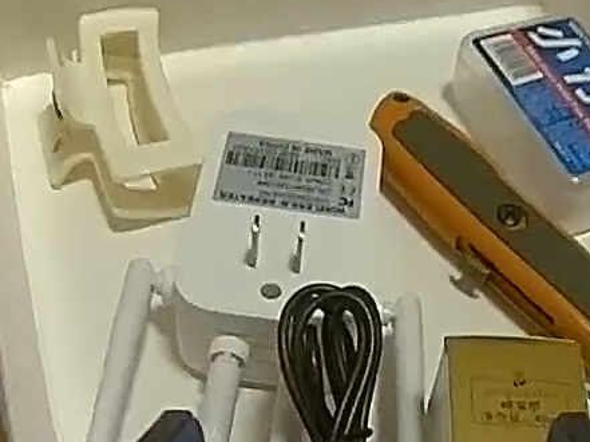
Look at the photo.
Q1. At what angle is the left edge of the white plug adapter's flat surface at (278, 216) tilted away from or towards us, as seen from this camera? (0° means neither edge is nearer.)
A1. 5° towards us

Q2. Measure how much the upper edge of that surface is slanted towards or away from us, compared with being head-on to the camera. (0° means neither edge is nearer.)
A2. 42° away from us

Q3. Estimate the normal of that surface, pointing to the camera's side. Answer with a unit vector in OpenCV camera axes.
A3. x=0.07, y=-0.67, z=-0.74

